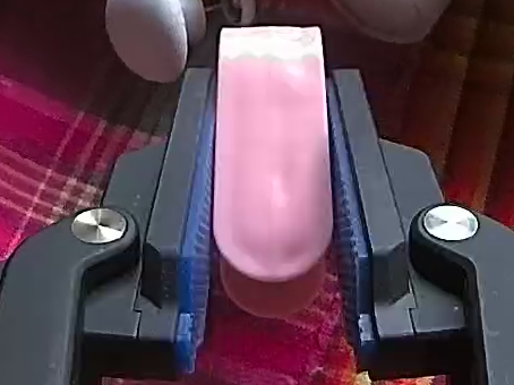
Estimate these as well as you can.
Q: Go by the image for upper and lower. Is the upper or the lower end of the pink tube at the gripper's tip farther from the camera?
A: upper
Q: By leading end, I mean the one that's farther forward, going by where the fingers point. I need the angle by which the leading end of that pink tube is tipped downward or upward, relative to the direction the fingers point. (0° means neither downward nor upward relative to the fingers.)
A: 36° up
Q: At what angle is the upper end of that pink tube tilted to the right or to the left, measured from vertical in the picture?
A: 2° left
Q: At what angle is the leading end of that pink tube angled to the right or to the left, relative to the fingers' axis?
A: 1° left
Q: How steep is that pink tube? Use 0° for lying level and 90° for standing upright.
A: 1°
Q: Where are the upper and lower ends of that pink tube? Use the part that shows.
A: (267, 28) and (275, 317)
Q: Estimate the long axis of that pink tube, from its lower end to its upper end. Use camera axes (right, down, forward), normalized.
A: (-0.02, -0.96, 0.29)
